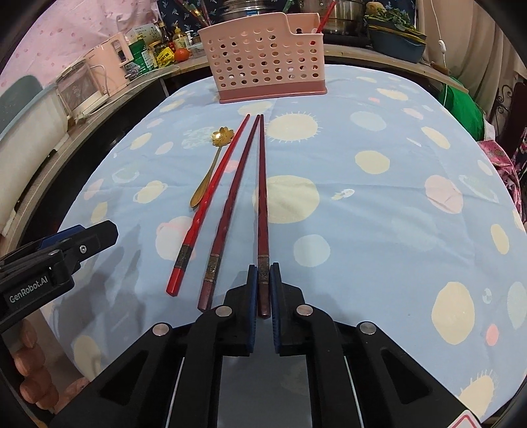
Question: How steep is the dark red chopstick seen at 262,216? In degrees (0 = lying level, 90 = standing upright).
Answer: 1°

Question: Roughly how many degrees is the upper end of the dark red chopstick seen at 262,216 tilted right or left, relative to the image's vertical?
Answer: 1° left

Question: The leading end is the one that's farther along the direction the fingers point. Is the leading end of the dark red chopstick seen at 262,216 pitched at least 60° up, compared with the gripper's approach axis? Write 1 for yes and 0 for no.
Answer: 0

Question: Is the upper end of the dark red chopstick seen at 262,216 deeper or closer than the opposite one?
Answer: Deeper

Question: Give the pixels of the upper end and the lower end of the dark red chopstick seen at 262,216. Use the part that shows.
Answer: 262,114 and 263,318

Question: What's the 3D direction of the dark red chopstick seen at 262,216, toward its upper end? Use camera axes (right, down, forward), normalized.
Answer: x=-0.01, y=-0.79, z=0.61

